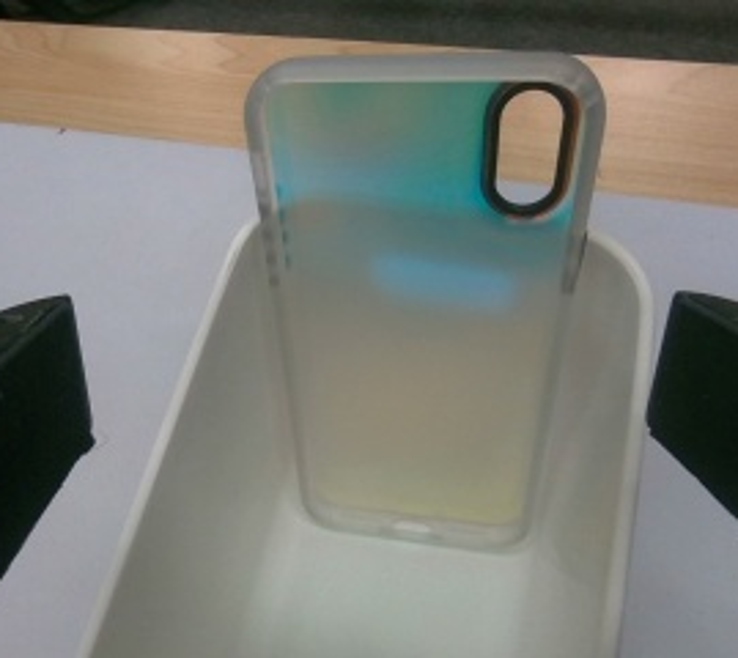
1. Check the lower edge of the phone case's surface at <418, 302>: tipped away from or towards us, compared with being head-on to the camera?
away from us
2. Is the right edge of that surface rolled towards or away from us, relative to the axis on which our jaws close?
towards us
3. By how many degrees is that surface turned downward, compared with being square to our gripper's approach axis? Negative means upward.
20
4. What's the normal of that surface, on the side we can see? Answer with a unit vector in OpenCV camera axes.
x=-0.14, y=0.59, z=-0.79
